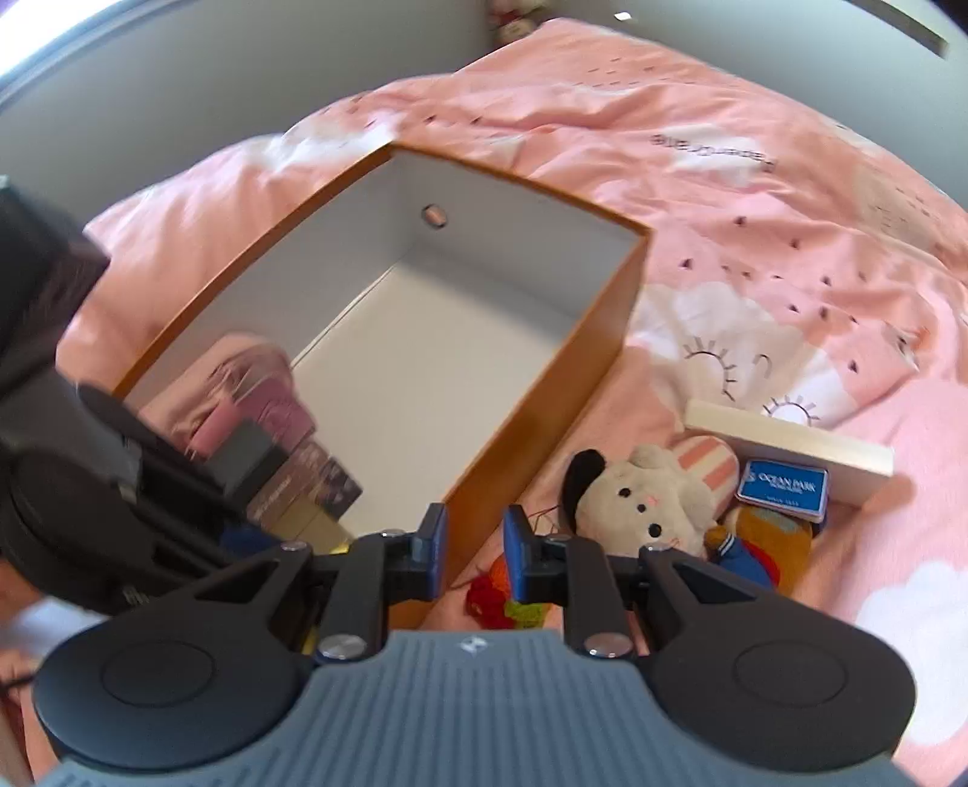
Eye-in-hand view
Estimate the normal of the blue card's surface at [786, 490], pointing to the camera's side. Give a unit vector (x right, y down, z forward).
x=-0.32, y=-0.77, z=-0.55
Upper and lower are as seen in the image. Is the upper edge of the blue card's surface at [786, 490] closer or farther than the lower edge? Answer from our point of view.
Farther
